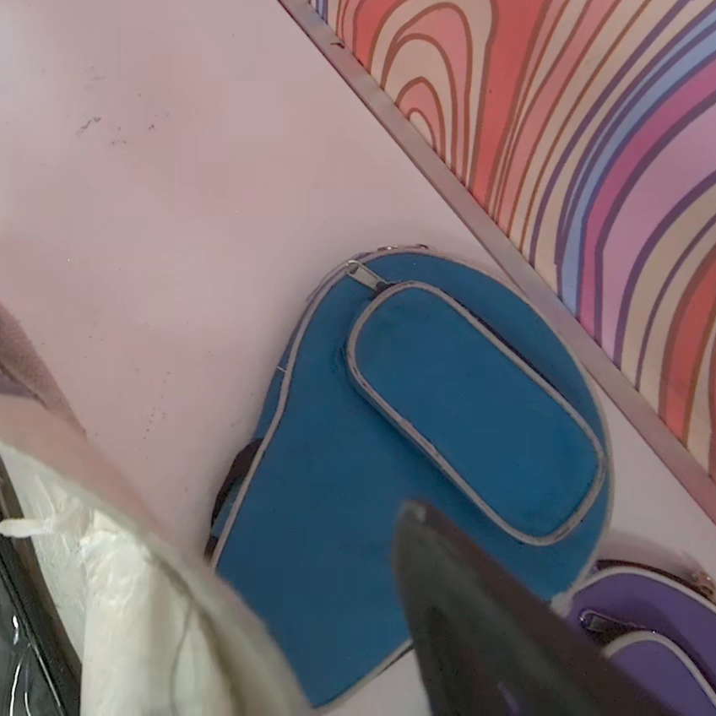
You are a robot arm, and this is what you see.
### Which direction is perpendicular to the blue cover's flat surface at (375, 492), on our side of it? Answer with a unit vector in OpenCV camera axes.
x=0.28, y=-0.22, z=-0.93

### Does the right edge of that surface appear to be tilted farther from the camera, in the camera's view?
Yes

